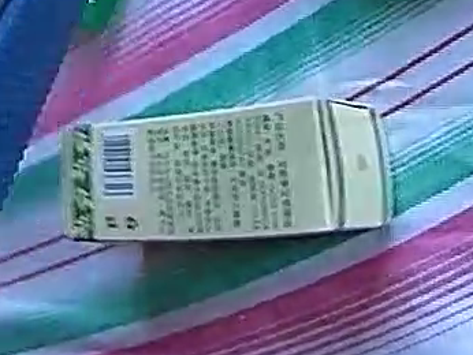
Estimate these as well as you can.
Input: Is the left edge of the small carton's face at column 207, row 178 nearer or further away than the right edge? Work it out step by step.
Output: Normal (right, down, forward): x=-0.53, y=-0.03, z=-0.85
Result: Further away
